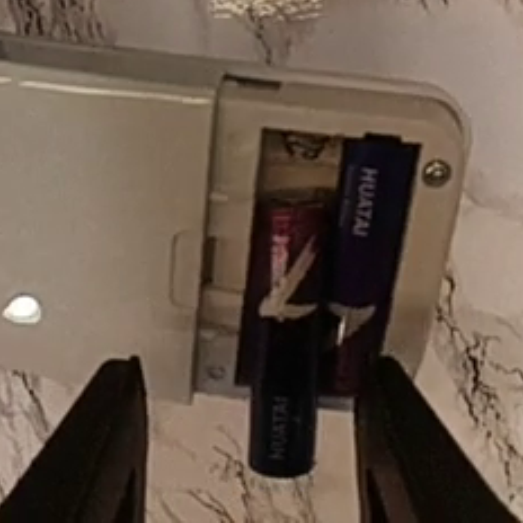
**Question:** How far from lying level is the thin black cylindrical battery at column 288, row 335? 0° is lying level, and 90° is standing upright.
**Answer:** 12°

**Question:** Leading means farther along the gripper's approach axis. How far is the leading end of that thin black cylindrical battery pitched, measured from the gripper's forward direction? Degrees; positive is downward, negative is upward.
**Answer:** -58

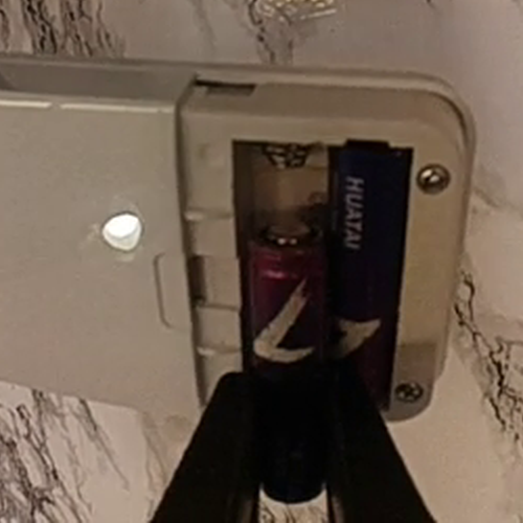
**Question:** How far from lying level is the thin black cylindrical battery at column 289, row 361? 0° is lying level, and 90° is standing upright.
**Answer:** 10°

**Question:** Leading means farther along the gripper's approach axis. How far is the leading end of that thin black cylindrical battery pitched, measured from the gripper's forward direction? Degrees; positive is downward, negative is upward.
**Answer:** -63

